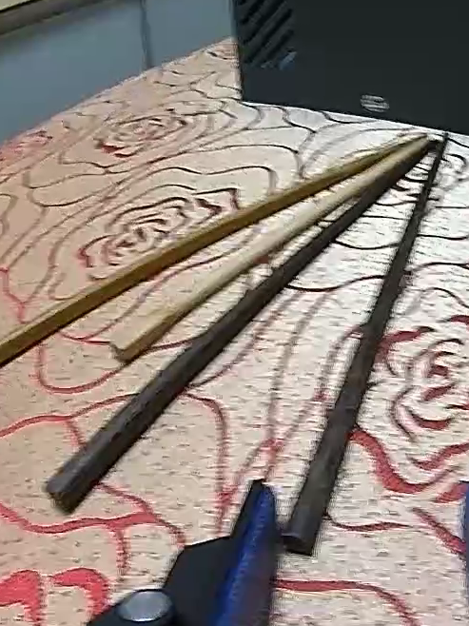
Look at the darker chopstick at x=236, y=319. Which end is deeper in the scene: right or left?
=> The right end
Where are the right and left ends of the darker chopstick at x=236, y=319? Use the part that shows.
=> x=429, y=146 and x=54, y=502
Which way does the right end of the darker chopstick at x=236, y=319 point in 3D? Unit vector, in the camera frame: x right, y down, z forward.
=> (0.59, -0.54, 0.60)
